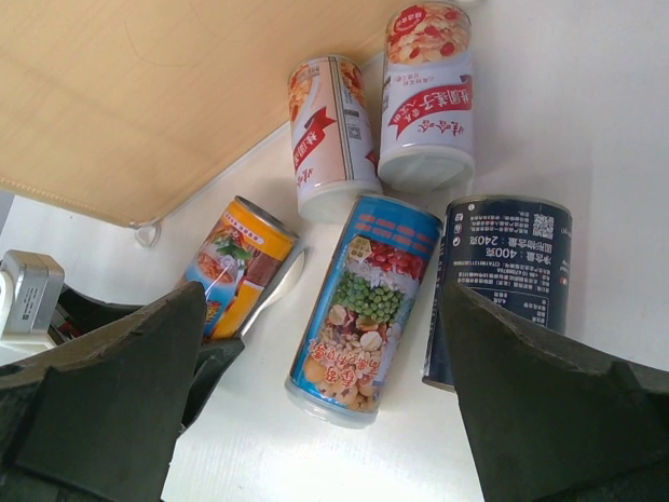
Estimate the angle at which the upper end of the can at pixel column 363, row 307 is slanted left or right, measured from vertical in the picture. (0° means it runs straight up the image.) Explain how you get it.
Ends: upper column 398, row 201; lower column 326, row 420
Result: Right by 18 degrees
